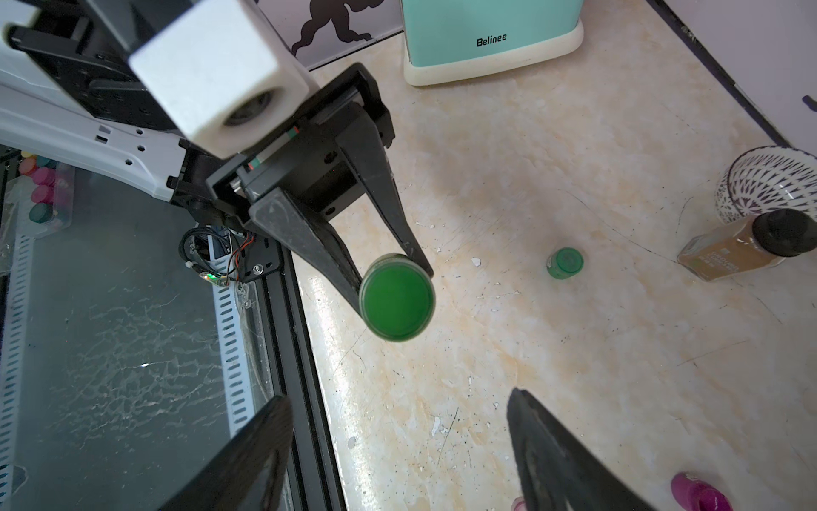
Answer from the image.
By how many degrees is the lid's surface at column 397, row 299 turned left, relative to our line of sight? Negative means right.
0
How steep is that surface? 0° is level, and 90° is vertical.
19°
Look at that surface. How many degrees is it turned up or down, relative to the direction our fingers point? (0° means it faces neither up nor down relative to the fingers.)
up by 27°
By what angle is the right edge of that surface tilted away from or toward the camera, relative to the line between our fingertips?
0°
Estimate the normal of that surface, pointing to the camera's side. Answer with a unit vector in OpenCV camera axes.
[0.04, 0.02, -1.00]
